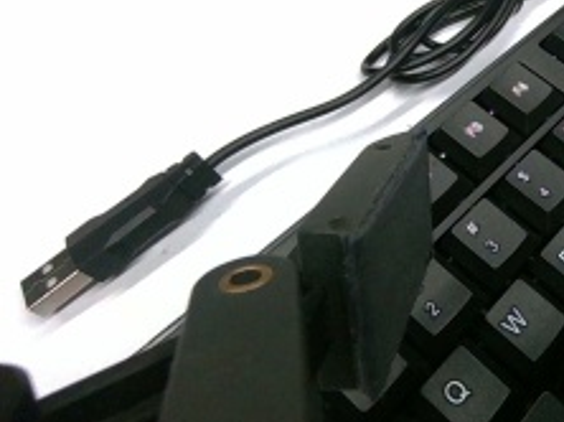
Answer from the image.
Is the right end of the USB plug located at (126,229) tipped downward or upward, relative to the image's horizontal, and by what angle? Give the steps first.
Ends: right (207,163); left (27,308)
Result: 39 deg up
